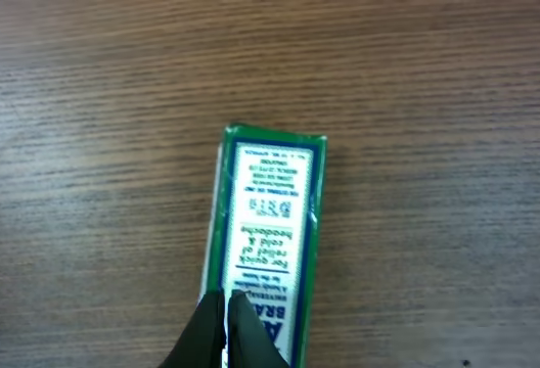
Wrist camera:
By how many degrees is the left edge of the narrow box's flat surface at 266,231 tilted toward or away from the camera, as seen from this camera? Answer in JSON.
{"direction": "toward", "degrees": 5}
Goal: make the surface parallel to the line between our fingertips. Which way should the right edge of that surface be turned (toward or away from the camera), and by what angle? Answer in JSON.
{"turn": "away", "degrees": 2}
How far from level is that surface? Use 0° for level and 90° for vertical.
1°
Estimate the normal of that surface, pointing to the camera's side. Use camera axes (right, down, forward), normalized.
[0.09, 0.02, -1.00]
